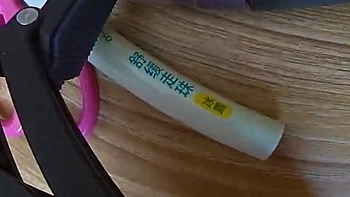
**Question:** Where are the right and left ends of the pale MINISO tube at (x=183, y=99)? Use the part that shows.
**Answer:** (x=278, y=143) and (x=95, y=41)

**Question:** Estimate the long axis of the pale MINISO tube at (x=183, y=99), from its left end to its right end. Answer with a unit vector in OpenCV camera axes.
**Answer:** [0.85, 0.52, -0.08]

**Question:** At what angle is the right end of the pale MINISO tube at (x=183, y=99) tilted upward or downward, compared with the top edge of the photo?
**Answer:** down by 29 degrees

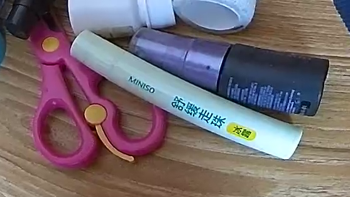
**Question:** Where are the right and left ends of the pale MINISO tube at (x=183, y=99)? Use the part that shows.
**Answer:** (x=297, y=146) and (x=74, y=39)

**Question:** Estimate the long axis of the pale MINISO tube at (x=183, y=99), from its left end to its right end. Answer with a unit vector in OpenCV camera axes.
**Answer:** [0.87, 0.47, -0.16]

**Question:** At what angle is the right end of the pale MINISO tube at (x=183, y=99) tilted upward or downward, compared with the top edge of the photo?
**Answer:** down by 26 degrees

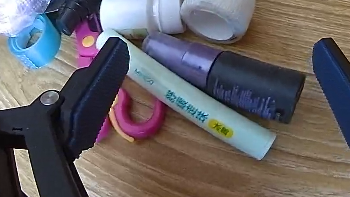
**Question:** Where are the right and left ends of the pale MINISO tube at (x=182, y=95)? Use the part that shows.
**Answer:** (x=268, y=150) and (x=103, y=31)

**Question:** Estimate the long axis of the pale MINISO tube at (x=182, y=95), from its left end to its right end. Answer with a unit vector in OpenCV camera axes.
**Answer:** [0.76, 0.58, -0.30]

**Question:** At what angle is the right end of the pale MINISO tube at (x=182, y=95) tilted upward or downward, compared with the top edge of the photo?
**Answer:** down by 36 degrees

